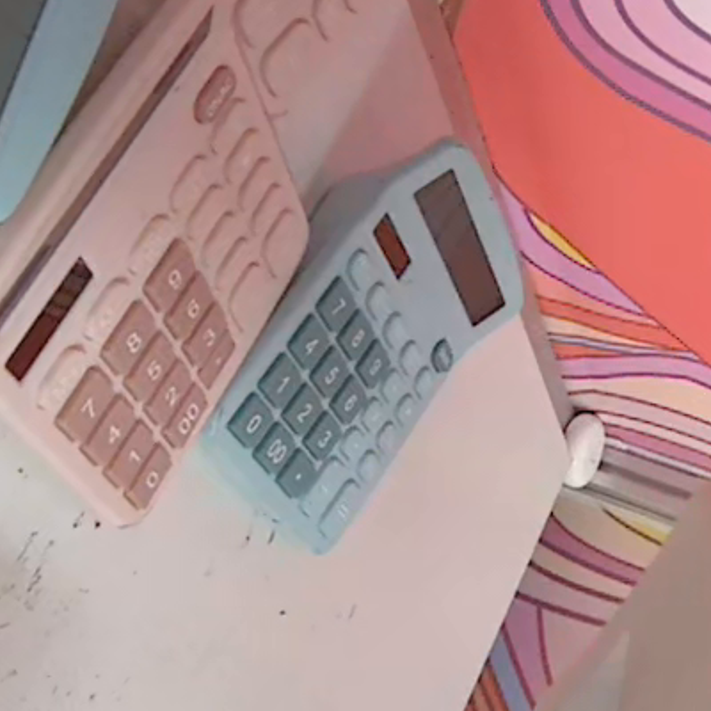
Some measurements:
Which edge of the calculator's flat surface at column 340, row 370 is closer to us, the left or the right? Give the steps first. Normal (right, down, forward): x=0.75, y=0.38, z=-0.54
Result: Left.
